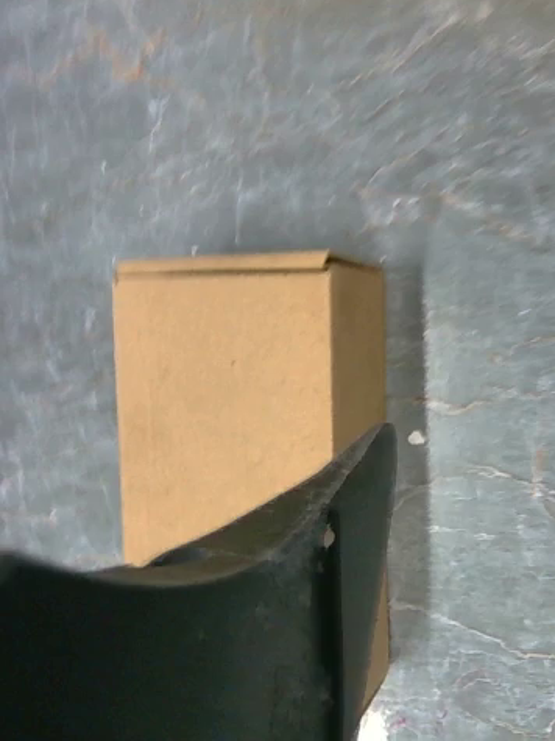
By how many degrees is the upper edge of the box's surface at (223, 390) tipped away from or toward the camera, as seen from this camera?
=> Toward by 7 degrees.
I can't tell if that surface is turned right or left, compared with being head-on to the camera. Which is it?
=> Left.
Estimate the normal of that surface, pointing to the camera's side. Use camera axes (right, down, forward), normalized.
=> x=-0.51, y=0.07, z=-0.86
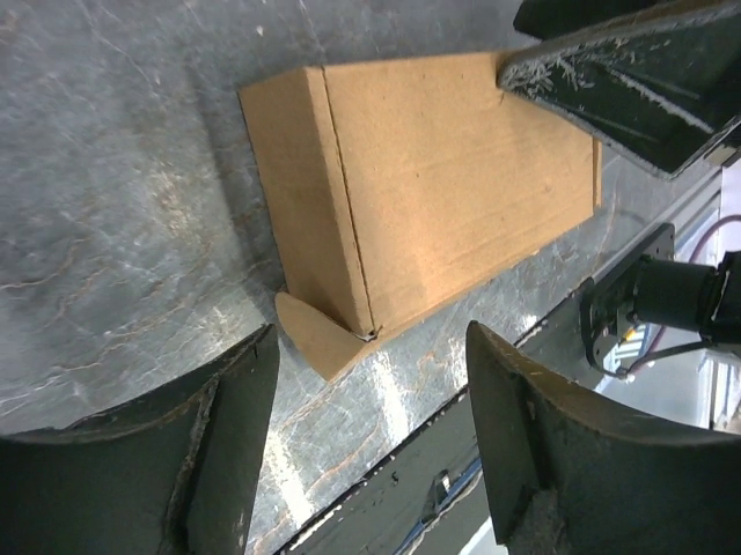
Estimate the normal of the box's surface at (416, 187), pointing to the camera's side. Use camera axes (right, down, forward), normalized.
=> x=0.62, y=0.15, z=-0.77
